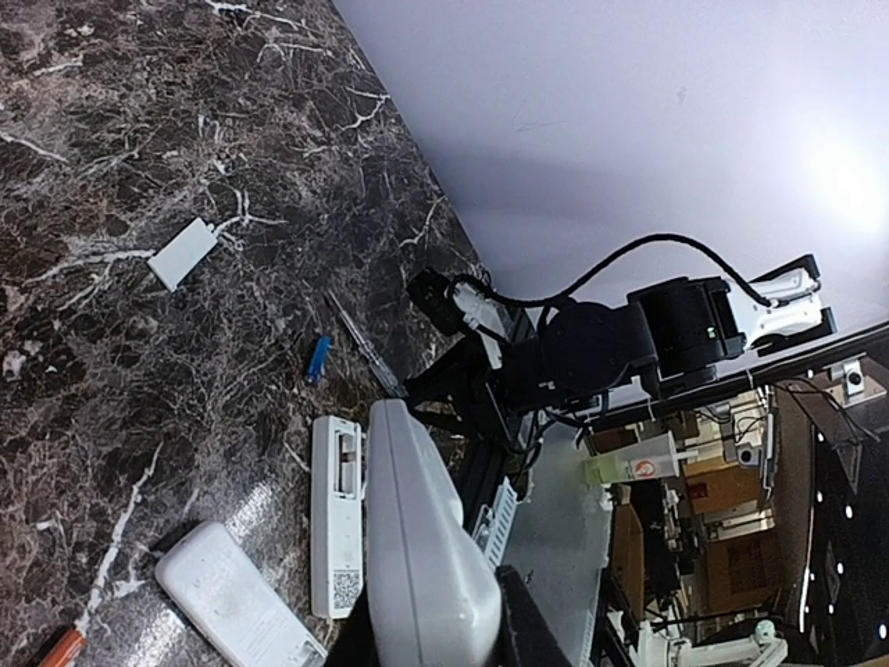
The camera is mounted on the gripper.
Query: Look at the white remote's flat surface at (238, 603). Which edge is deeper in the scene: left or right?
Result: the right edge
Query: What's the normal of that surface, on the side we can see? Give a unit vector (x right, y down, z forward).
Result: [0.84, -0.29, -0.45]
